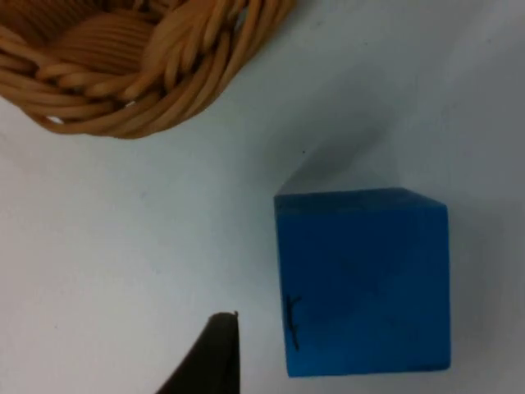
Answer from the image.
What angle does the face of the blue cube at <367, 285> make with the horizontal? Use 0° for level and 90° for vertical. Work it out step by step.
Normal (right, down, forward): x=-0.01, y=0.07, z=-1.00
Up: x=0.00, y=0.11, z=-0.99
Result: 3 degrees
